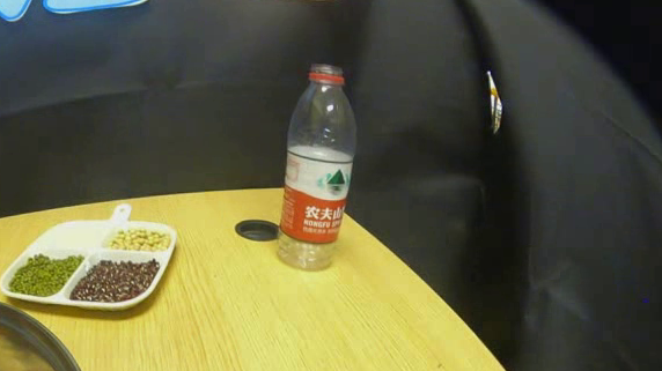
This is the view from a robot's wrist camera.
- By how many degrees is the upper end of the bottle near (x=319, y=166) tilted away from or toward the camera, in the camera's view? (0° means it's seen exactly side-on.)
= 5 deg toward
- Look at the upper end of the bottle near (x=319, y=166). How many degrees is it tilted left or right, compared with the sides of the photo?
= 8 deg right
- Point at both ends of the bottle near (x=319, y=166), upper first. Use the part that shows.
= (x=327, y=65) and (x=299, y=268)
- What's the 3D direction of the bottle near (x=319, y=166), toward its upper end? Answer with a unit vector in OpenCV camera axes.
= [0.18, -0.97, -0.13]
